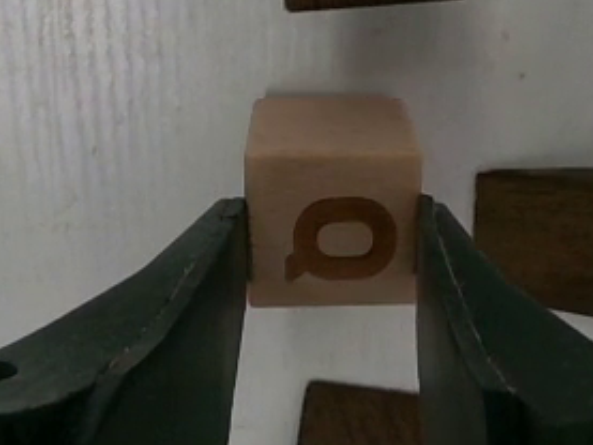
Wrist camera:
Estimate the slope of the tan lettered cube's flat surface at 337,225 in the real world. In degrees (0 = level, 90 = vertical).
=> 3°
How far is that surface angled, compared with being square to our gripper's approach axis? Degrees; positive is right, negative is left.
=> 5
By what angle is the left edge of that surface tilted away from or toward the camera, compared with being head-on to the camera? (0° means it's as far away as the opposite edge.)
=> toward the camera by 2°
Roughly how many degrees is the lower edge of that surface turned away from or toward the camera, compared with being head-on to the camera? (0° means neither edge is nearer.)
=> away from the camera by 24°
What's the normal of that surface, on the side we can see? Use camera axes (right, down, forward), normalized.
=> x=-0.01, y=0.40, z=-0.92
